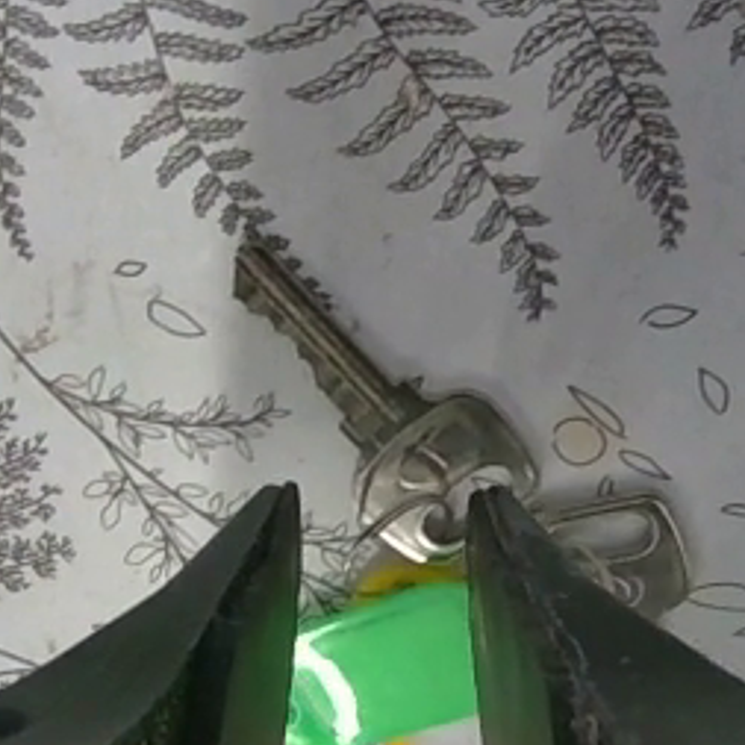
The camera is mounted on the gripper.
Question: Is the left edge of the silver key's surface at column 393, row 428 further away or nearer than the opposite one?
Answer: further away

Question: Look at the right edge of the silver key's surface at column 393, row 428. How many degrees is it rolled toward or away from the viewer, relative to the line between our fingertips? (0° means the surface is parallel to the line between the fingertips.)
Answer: toward by 8°

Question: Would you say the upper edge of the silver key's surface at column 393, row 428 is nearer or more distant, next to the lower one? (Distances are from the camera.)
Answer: nearer

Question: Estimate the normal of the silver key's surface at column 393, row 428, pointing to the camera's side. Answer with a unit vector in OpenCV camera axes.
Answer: [-0.16, 0.36, -0.92]

